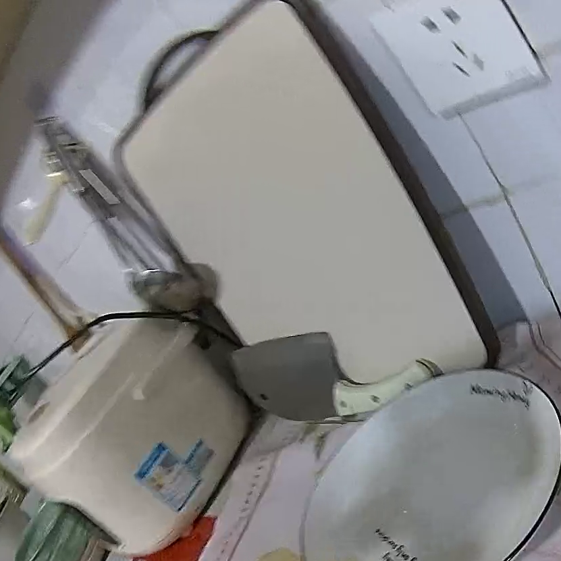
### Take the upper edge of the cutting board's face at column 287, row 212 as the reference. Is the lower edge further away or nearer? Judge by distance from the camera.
Further away

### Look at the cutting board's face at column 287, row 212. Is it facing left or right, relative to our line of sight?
Left

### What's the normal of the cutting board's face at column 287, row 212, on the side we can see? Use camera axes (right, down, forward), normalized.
[-0.56, 0.48, -0.68]

